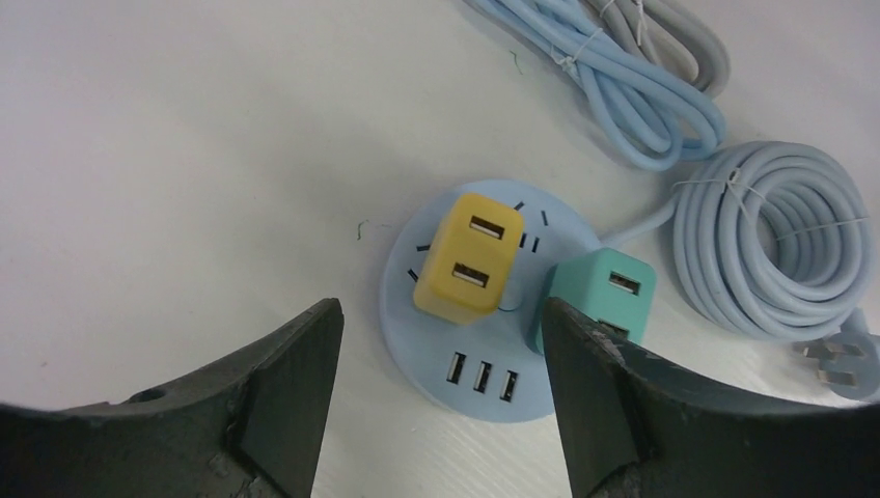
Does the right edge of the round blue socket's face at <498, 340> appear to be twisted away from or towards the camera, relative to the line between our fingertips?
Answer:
away
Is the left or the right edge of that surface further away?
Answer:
right
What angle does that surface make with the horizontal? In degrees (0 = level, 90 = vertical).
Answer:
3°
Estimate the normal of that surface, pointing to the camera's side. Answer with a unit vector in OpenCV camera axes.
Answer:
x=0.13, y=-0.22, z=-0.97
